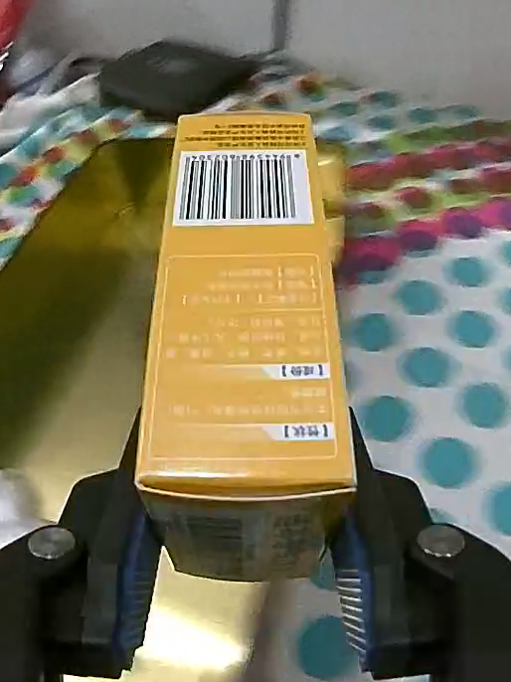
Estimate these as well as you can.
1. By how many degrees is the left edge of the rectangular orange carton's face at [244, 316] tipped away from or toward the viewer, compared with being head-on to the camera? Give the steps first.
Normal (right, down, forward): (0.03, -0.58, -0.81)
Result: Toward by 1 deg.
